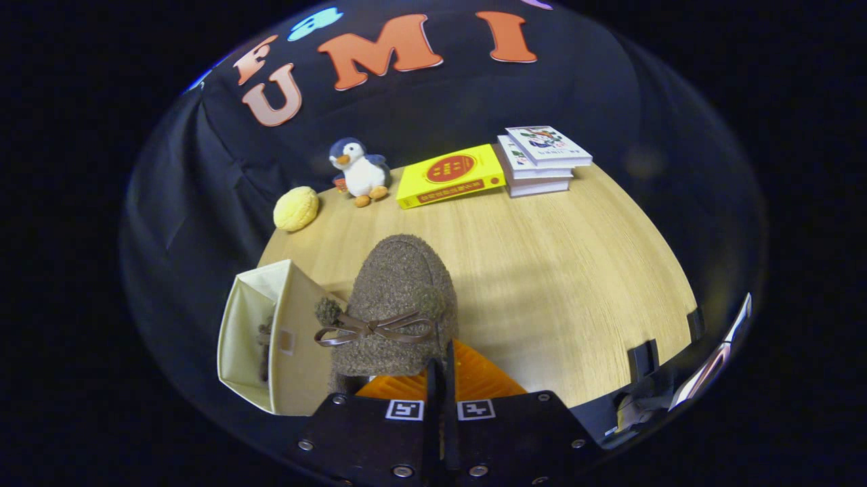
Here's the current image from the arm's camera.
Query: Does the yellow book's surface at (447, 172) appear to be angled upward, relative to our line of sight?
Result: Yes
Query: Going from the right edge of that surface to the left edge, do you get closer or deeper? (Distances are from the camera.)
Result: Deeper
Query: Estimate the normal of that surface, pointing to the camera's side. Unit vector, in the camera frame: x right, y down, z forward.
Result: (-0.37, -0.57, -0.74)
